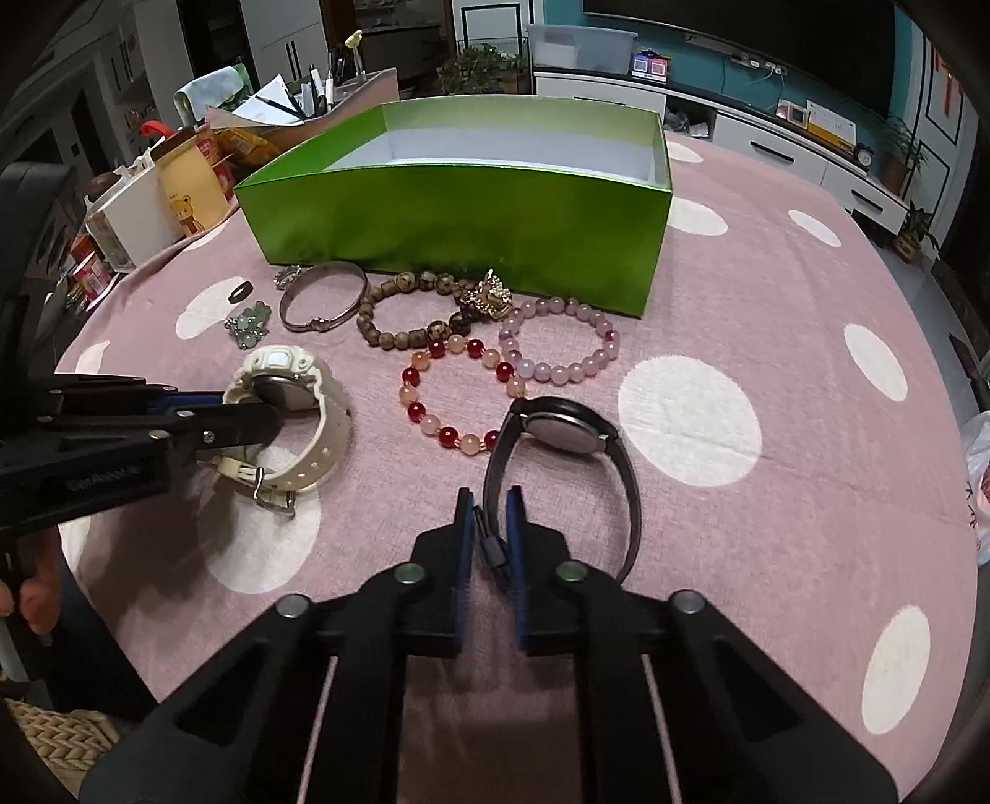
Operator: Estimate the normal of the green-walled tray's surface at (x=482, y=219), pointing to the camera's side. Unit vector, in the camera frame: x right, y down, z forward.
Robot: (-0.33, 0.80, -0.51)
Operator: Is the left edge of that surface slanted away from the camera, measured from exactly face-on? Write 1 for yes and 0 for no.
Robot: 1
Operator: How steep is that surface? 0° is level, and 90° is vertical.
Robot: 90 deg
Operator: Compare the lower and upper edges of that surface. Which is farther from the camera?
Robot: Lower
